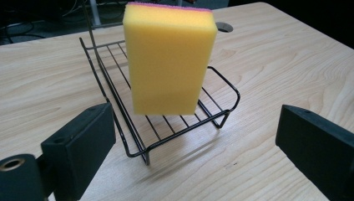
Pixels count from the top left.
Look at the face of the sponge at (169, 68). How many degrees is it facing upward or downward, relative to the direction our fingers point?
32 degrees down
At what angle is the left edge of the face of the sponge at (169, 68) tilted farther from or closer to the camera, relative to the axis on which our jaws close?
5 degrees closer
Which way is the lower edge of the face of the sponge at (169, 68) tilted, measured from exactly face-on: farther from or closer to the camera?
farther
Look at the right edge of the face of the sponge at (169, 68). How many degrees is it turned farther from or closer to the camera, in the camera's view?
5 degrees farther
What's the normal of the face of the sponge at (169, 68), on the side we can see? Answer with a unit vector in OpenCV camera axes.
(0.09, 0.75, -0.65)
